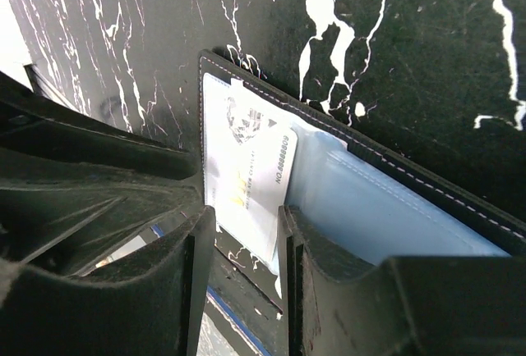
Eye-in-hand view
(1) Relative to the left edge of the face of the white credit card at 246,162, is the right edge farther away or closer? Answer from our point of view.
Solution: closer
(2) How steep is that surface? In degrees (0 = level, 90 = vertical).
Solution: 2°
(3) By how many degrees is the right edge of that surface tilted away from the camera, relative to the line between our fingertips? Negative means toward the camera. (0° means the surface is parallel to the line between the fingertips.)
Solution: -47
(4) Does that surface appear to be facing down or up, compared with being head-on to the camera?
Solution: down
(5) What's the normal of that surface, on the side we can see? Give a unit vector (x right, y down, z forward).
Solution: [-0.72, 0.36, -0.59]
